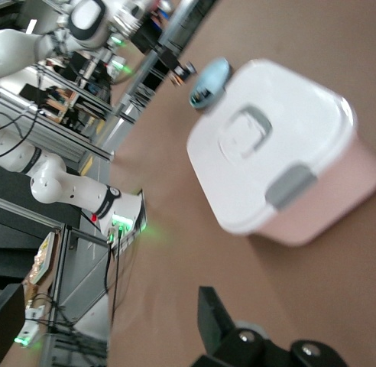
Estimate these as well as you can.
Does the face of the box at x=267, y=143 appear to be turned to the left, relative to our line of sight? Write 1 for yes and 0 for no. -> 1
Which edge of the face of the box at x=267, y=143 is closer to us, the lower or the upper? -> the lower edge
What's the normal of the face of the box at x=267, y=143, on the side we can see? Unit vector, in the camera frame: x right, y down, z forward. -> x=-0.75, y=-0.41, z=-0.52
